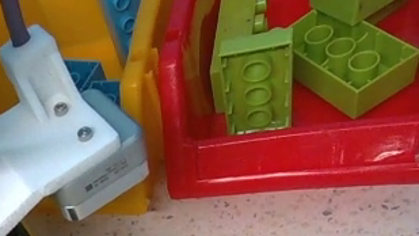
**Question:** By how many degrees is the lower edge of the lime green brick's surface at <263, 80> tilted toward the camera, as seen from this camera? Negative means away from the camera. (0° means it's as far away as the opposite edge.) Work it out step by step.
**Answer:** Normal (right, down, forward): [0.02, 0.67, -0.74]
Result: -40

